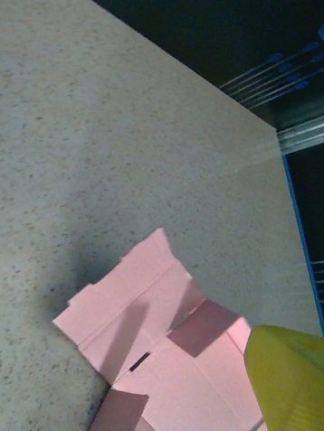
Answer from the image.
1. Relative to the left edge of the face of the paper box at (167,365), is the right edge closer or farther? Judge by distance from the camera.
farther
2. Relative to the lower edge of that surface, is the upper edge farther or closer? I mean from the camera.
closer
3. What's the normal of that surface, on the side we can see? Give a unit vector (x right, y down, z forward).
[0.47, 0.17, -0.86]
